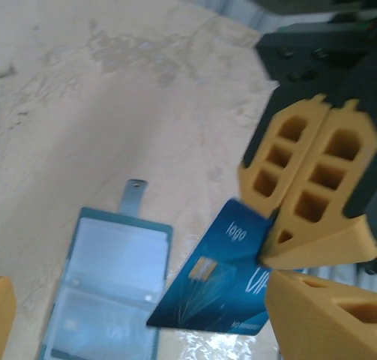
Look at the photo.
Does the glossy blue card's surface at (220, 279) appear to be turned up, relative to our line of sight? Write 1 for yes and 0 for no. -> 0
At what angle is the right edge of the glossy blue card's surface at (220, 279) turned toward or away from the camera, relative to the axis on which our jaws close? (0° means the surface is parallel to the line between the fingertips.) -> away from the camera by 26°
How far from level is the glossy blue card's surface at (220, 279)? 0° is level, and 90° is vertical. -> 52°
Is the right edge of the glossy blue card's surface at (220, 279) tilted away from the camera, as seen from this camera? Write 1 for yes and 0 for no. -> 1
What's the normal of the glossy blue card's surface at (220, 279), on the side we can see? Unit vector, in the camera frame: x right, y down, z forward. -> x=0.58, y=0.38, z=-0.72
